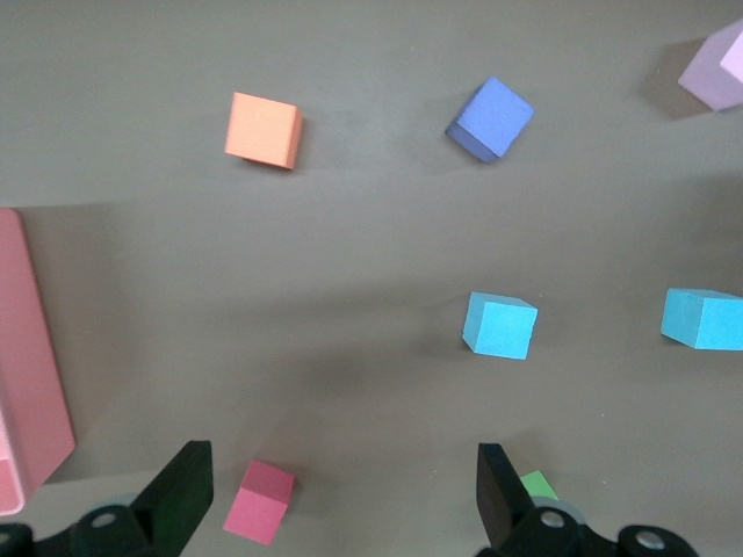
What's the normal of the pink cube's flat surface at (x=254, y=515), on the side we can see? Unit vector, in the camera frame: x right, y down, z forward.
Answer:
[0.02, 0.13, -0.99]
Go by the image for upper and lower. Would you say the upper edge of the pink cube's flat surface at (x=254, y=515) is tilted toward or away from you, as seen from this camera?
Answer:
Toward.
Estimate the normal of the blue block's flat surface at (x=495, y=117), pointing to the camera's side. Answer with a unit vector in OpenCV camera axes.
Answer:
[0.03, 0.16, -0.99]
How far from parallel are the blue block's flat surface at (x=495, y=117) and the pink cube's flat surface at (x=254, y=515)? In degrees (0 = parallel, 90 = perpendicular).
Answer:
2°.
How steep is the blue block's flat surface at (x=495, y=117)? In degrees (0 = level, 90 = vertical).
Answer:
1°.
